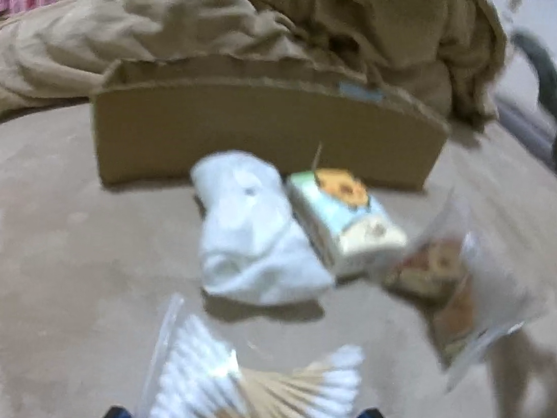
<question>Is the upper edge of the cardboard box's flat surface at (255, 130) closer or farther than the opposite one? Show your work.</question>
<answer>Normal (right, down, forward): x=0.25, y=0.66, z=-0.71
Result: closer</answer>
